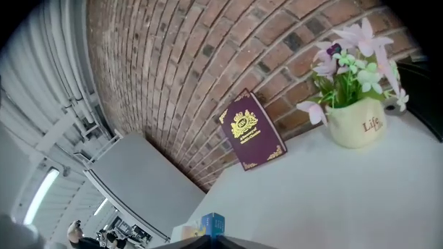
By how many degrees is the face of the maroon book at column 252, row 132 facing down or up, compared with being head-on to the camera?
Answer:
3 degrees down
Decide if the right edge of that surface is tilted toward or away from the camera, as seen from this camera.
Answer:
toward
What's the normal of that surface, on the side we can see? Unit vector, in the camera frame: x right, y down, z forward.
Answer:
[-0.67, 0.03, -0.74]
